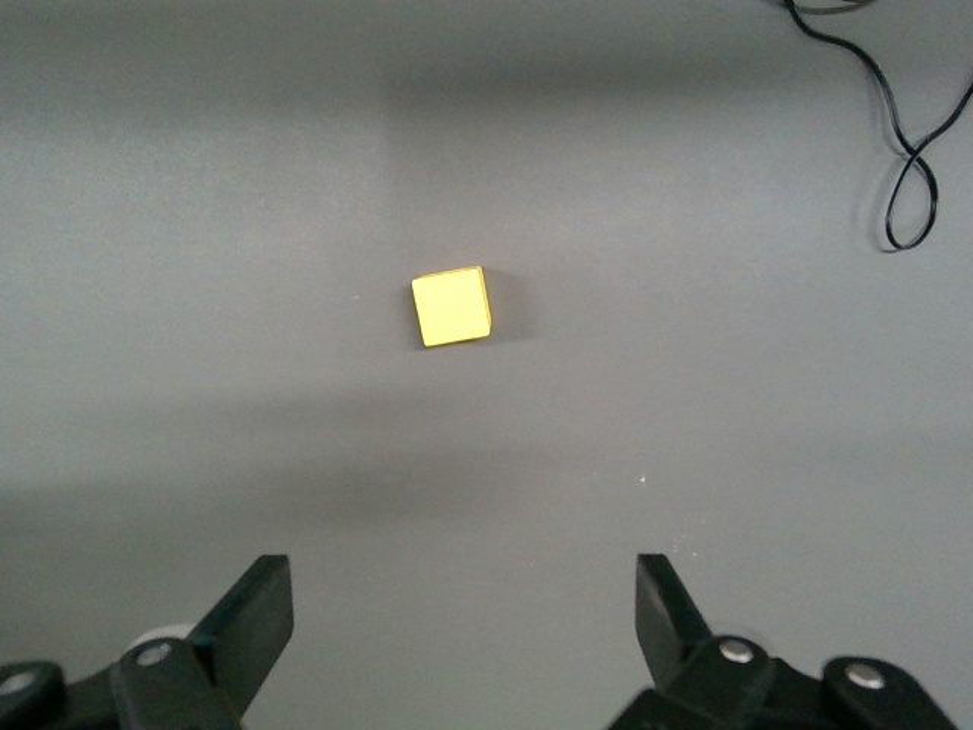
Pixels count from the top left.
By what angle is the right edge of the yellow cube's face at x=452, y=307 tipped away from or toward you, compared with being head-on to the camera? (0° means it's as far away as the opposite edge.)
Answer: 4 degrees toward.
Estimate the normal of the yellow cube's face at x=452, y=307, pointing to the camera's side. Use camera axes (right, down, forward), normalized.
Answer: [0.00, 0.18, -0.98]
